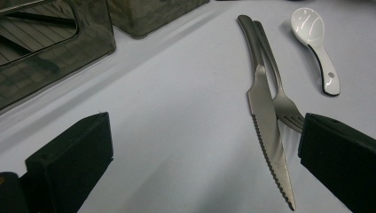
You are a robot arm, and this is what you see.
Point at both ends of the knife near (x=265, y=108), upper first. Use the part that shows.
(x=247, y=12) and (x=283, y=209)

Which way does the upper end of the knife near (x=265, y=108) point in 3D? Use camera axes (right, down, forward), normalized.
x=0.09, y=-0.80, z=0.60

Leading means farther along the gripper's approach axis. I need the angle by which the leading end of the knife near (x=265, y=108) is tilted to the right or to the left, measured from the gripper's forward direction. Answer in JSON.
{"direction": "right", "degrees": 6}

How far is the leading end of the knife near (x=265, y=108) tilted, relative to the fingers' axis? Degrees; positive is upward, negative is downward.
36

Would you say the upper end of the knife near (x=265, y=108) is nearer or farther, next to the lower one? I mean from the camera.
Farther

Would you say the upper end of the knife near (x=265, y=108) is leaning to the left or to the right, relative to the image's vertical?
Left

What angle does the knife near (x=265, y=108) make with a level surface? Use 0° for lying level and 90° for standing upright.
1°

